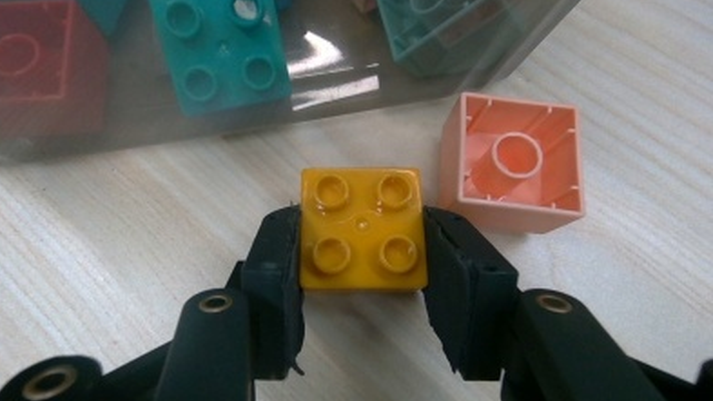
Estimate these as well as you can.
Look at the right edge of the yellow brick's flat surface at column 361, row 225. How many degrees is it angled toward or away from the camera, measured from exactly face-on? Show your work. Normal (right, down, forward): (0.08, -0.31, -0.95)
Result: 6° away
